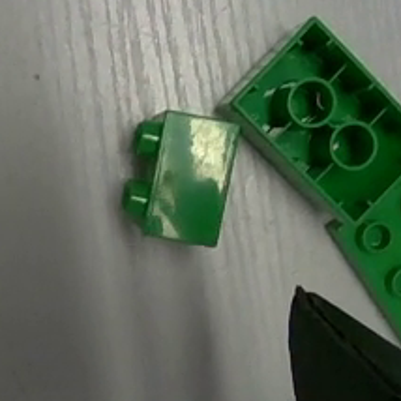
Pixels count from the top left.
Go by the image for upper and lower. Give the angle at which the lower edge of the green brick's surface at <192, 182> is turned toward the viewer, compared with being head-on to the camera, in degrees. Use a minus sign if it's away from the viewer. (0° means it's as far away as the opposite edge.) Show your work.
Normal (right, down, forward): [0.08, 0.07, -0.99]
Result: -3
